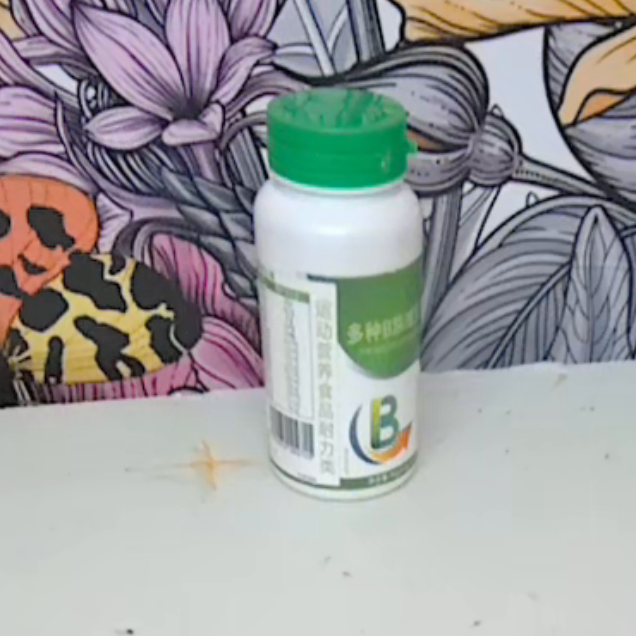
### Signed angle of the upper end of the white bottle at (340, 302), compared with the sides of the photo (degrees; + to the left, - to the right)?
3

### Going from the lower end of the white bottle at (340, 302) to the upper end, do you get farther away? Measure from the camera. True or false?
false

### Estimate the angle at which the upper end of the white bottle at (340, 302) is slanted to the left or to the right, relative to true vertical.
left by 1°

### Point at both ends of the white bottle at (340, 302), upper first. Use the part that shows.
(329, 90) and (349, 495)

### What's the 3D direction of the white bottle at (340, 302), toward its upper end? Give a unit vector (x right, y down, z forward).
(-0.04, -0.96, -0.29)

